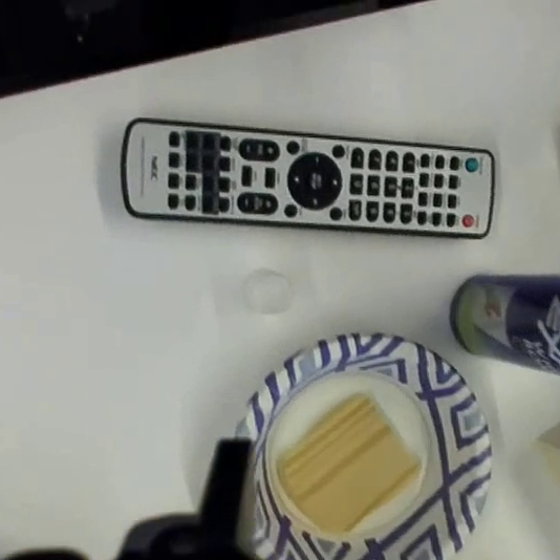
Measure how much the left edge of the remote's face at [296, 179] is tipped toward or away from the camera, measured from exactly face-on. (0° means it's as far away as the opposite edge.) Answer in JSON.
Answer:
{"direction": "toward", "degrees": 11}
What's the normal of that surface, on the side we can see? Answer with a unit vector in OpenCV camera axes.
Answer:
[0.17, 0.02, -0.98]
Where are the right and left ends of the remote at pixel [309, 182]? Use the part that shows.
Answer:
[494, 196] and [122, 167]
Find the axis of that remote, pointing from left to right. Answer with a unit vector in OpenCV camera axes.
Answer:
[0.98, 0.05, 0.17]
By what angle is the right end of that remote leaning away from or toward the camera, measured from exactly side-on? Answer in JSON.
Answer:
{"direction": "away", "degrees": 12}
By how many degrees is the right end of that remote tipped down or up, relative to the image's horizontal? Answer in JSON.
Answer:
{"direction": "down", "degrees": 4}
